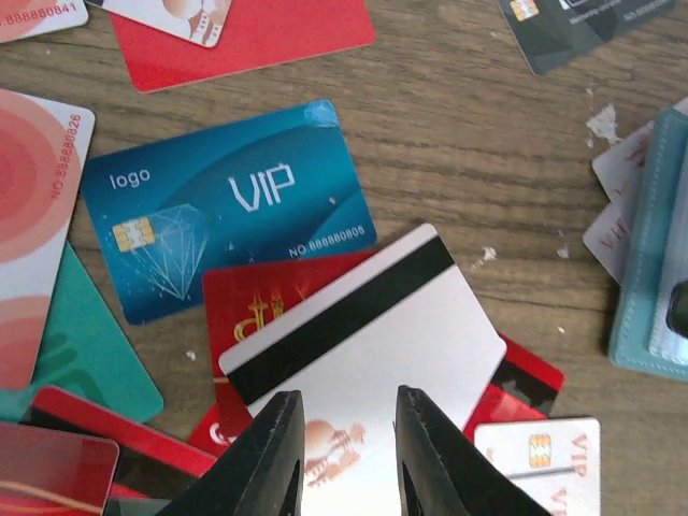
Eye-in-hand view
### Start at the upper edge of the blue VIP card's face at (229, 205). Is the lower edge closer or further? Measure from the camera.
closer

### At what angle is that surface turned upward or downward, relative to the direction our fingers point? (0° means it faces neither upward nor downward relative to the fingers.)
29° upward

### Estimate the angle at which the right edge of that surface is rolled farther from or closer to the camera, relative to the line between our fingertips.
13° farther from the camera

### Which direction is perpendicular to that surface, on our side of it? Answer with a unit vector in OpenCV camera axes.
[0.21, -0.07, -0.97]

